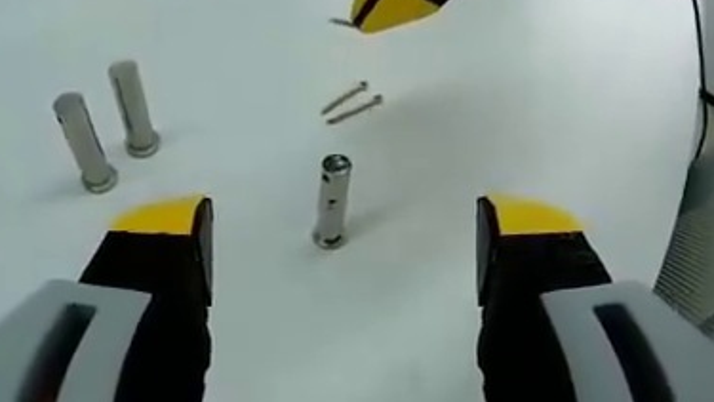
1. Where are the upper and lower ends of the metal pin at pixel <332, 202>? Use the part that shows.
<338, 154> and <327, 249>
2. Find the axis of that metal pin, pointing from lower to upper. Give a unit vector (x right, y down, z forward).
x=0.11, y=-0.61, z=-0.79
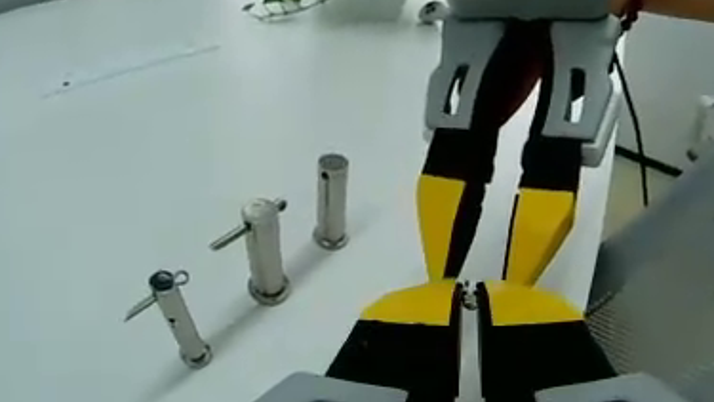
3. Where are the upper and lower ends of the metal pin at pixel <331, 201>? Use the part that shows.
<335, 154> and <329, 248>
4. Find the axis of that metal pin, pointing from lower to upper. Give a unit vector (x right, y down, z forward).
x=0.09, y=-0.78, z=-0.62
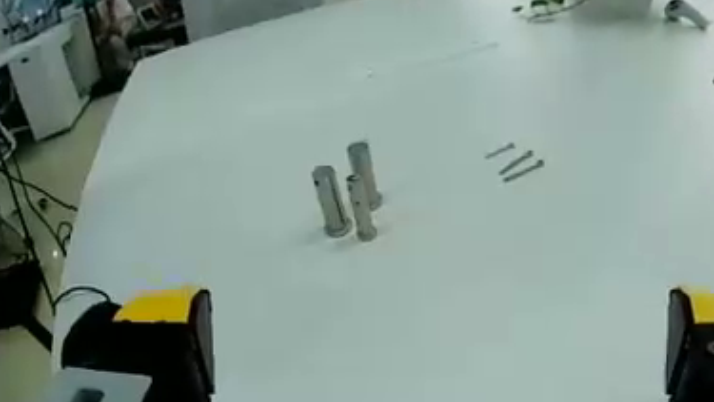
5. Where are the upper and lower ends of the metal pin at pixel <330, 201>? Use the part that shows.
<321, 166> and <340, 236>
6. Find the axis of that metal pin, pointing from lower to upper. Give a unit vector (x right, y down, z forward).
x=-0.17, y=-0.76, z=-0.62
